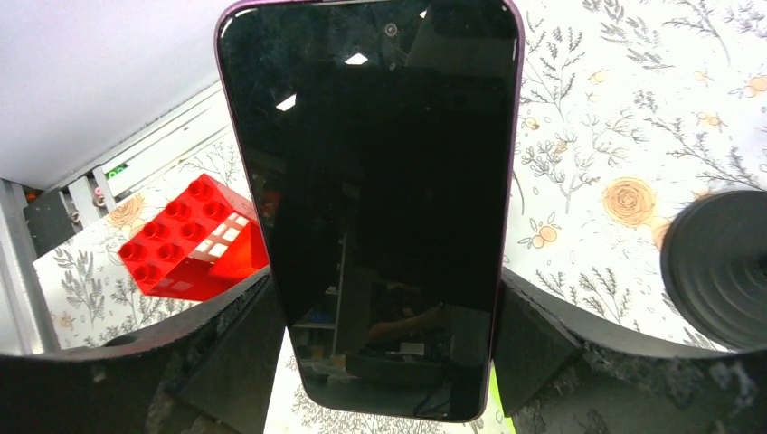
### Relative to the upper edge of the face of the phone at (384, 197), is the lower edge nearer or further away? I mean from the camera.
Further away

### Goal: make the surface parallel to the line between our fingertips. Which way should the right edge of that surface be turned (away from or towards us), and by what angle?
Turn it away from us by 7 deg

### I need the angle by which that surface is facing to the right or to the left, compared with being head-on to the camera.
Left by 8 deg

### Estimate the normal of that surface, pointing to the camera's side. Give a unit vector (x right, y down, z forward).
[-0.13, 0.52, -0.84]

